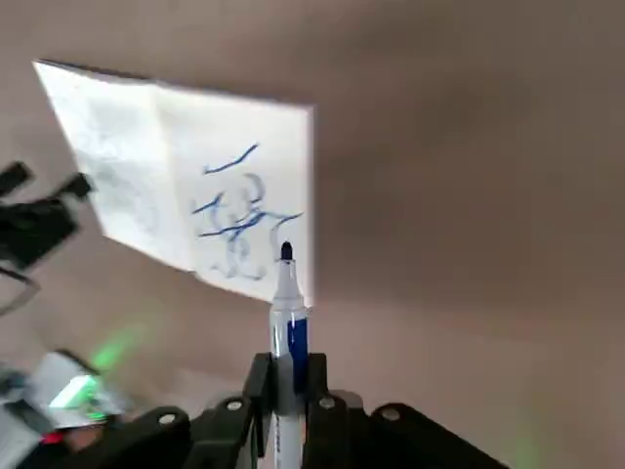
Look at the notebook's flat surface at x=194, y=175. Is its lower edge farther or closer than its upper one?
farther
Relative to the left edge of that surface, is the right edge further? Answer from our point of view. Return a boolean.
false
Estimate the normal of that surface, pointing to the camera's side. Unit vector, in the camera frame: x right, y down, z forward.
(-0.41, 0.53, -0.74)
